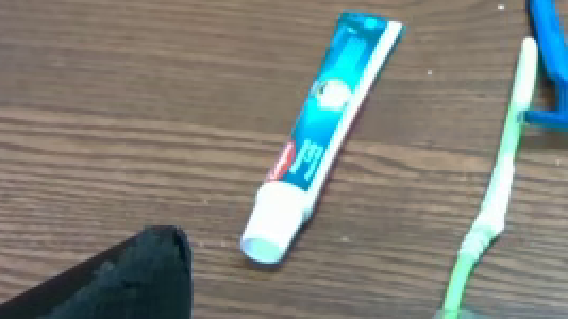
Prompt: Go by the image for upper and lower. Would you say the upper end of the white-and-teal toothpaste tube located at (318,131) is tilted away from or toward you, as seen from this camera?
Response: away

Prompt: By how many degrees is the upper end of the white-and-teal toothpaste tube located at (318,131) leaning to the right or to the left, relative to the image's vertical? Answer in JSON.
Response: {"direction": "right", "degrees": 26}

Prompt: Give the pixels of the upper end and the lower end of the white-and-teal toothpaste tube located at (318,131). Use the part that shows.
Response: (376,12) and (255,261)

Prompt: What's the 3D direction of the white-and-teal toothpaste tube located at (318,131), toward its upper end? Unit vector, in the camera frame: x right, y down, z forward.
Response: x=0.34, y=-0.72, z=0.60

